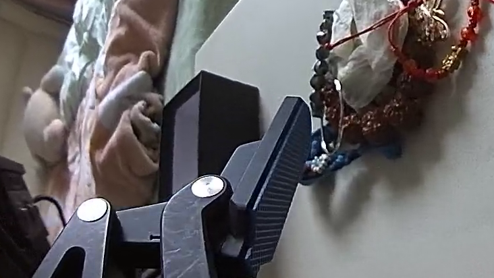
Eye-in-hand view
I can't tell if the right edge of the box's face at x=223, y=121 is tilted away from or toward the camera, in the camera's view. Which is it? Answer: Away from the camera.
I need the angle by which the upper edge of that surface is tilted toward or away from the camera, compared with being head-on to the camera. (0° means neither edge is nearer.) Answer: Away from the camera by 21°.
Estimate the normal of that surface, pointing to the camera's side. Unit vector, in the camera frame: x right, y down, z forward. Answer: (0.50, -0.29, -0.82)
